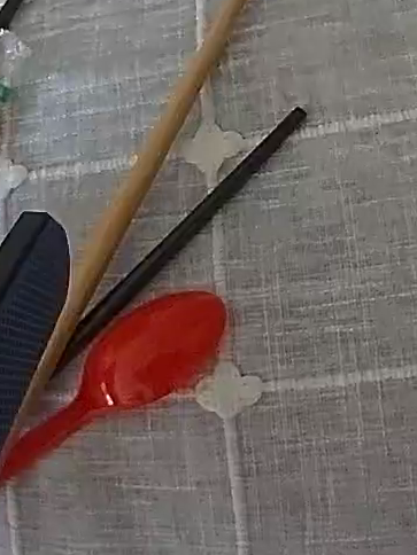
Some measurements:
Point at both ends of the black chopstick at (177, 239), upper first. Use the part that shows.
(303, 109) and (49, 366)

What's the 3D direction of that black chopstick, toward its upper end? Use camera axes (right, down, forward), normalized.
x=0.69, y=-0.71, z=-0.13

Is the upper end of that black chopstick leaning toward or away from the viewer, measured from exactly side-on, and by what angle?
toward the viewer by 7 deg

